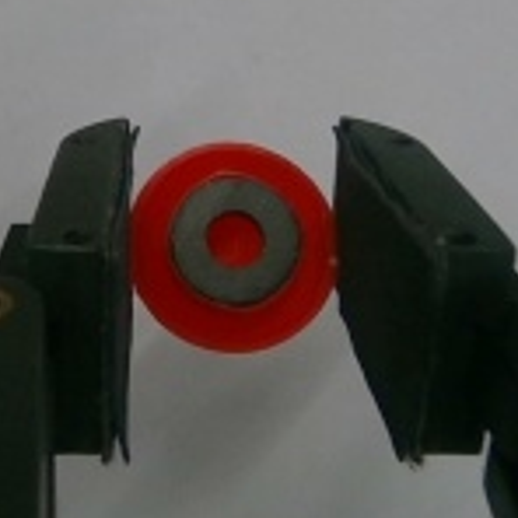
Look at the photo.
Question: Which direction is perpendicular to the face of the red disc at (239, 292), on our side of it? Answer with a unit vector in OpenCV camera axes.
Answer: x=0.03, y=0.10, z=-0.99

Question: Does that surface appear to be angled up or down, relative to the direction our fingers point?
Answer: Up

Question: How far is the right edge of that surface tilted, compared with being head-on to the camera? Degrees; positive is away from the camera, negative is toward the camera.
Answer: 0

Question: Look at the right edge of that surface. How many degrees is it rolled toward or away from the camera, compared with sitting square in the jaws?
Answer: 6° toward the camera

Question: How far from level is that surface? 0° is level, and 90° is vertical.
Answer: 26°

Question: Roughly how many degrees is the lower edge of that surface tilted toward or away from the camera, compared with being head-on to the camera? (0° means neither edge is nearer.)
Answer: 8° away from the camera

